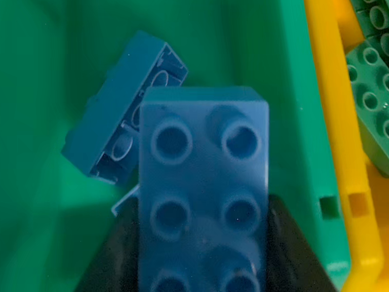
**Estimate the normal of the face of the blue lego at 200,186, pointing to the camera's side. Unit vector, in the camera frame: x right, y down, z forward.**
(0.03, 0.30, -0.95)

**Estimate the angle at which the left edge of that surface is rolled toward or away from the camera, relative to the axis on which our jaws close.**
2° toward

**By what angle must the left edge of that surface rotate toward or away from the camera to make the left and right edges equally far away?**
Turn it 3° away from the camera

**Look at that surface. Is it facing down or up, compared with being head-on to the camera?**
Down

